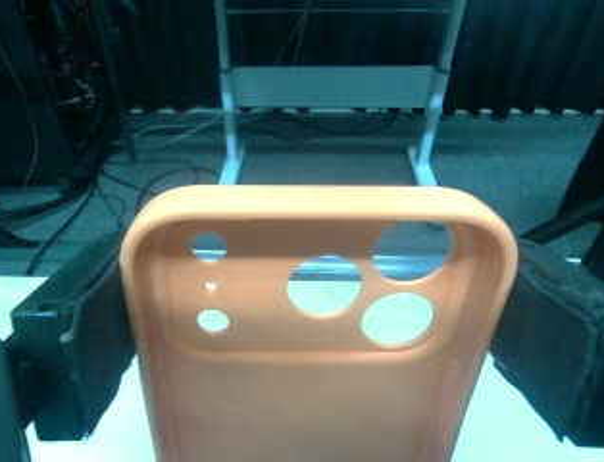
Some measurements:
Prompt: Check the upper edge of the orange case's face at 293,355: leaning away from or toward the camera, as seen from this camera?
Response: Toward

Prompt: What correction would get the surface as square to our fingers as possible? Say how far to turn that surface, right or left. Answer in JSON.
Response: {"turn": "right", "degrees": 1}

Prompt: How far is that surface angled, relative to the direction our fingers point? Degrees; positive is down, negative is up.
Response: 3

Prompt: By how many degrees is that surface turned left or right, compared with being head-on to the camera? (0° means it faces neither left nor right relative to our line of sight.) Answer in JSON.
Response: {"direction": "right", "degrees": 3}

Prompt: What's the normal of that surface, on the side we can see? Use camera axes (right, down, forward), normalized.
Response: (0.07, 0.36, -0.93)

